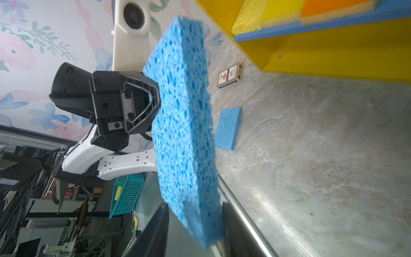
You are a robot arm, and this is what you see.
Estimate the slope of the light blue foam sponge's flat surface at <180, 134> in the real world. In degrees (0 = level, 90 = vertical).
26°

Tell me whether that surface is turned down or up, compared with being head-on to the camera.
down

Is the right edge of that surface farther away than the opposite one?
no

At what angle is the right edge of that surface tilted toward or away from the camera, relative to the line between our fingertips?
toward the camera by 58°

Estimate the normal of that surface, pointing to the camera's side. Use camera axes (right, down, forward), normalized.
(-0.80, 0.15, -0.58)

